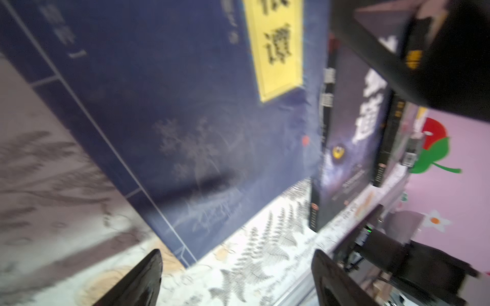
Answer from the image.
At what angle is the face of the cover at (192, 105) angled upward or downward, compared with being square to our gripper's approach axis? 1° down
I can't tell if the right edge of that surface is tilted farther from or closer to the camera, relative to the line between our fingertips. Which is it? farther
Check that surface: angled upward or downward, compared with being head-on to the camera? down
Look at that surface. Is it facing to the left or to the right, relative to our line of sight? right
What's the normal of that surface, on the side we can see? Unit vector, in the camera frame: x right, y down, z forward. x=0.52, y=0.38, z=-0.76
